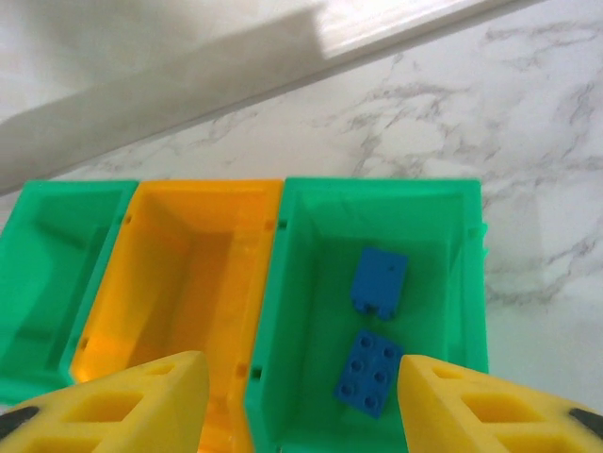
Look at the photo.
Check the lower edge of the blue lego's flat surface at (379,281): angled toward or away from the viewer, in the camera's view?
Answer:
Toward.
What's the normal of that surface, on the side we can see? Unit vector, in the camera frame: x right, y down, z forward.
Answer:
(-0.23, -0.39, -0.89)
